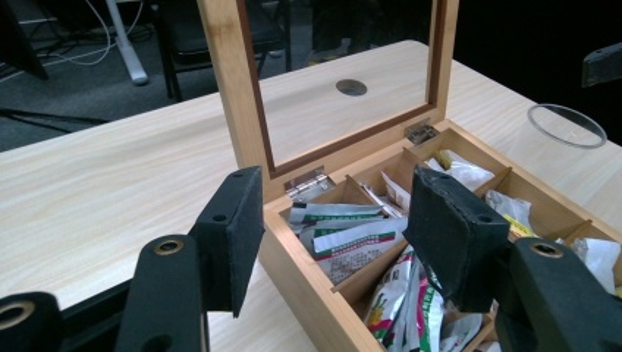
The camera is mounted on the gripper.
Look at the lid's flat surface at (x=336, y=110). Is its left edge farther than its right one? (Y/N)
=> N
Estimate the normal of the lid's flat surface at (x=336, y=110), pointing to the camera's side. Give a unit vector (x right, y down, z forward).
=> [0.56, 0.23, -0.79]
